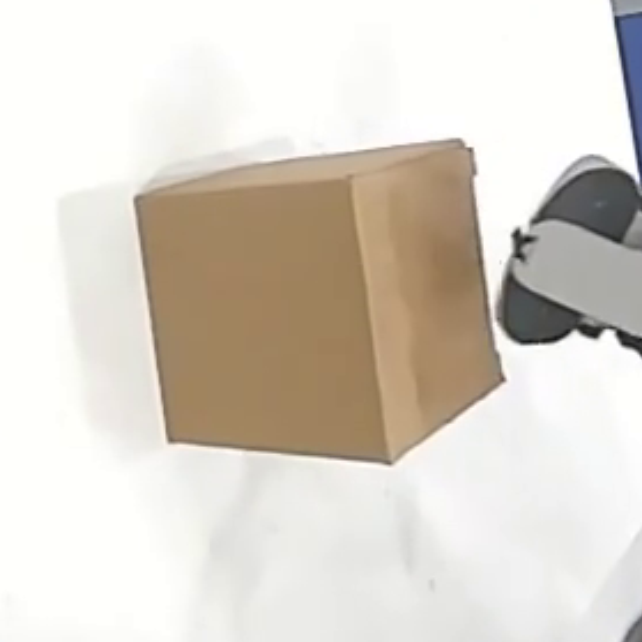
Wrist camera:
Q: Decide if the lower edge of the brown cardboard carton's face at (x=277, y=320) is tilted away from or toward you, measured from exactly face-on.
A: away
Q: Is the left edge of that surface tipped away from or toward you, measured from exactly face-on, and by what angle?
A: away by 32°
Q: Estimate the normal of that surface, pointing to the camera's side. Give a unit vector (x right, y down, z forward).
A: (-0.48, 0.28, -0.83)
